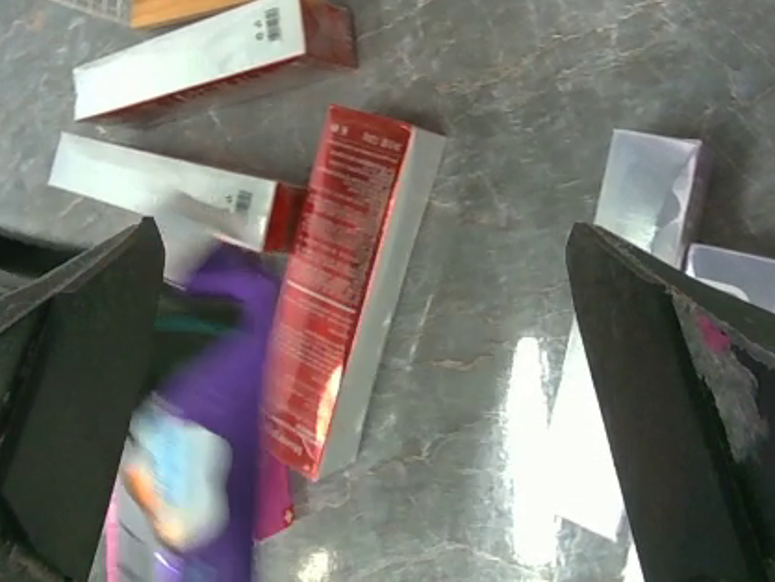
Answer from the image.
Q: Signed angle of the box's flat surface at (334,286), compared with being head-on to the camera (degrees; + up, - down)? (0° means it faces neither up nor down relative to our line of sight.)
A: -3
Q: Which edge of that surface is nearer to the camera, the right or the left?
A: the right edge
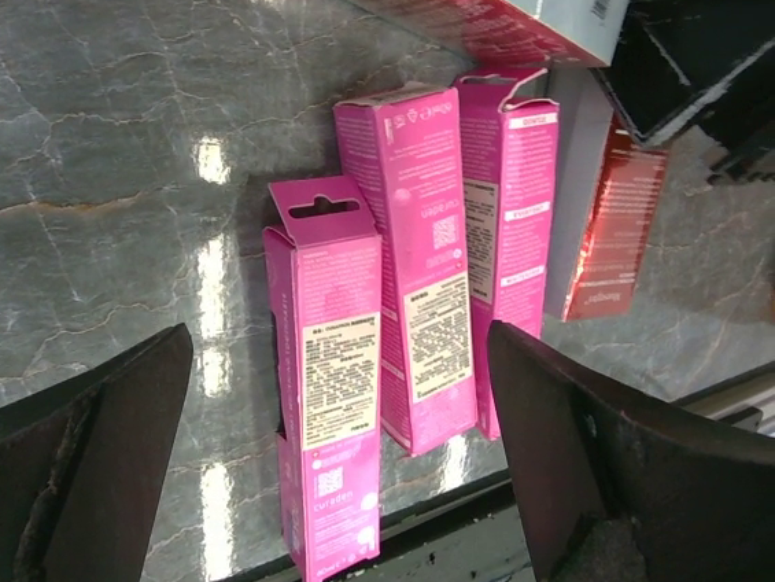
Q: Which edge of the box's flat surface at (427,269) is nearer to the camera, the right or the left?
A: the left edge
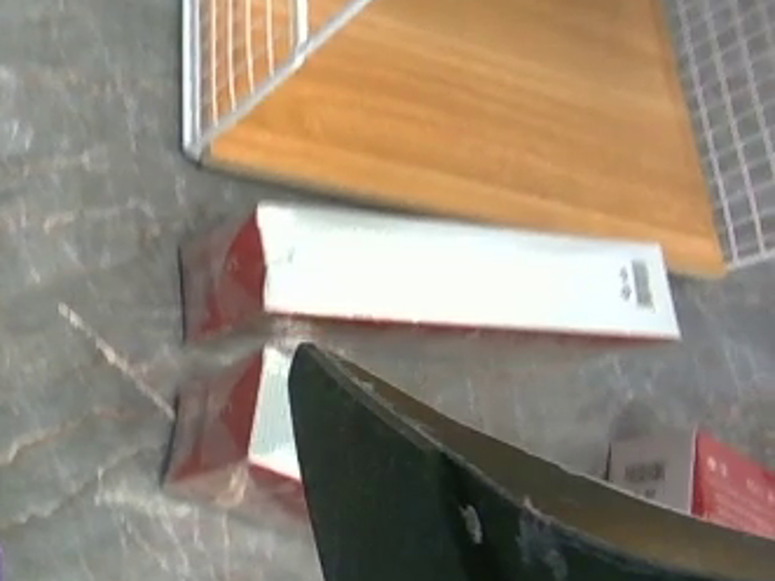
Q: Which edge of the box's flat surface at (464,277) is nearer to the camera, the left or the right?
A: the left edge
